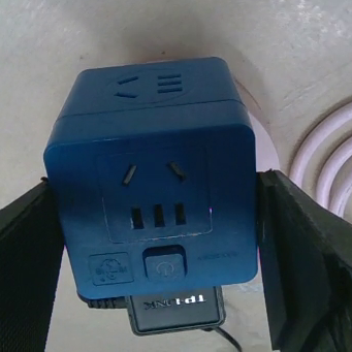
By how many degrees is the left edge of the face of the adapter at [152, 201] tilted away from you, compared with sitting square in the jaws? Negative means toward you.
-3
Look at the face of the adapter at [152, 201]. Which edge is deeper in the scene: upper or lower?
The lower edge.
